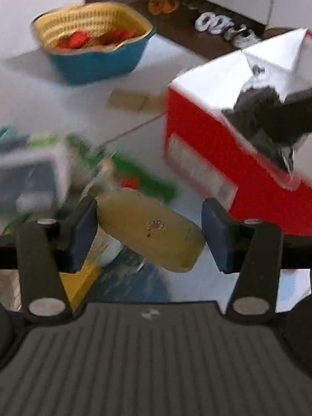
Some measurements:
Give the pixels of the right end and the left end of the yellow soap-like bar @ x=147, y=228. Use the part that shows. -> x=197, y=259 and x=98, y=196
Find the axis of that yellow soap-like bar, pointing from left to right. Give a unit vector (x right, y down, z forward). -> x=0.82, y=0.52, z=-0.24
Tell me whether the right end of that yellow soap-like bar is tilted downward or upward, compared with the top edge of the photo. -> Down
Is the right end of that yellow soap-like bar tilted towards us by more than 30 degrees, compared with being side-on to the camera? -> Nope
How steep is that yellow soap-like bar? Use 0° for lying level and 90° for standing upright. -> 4 degrees
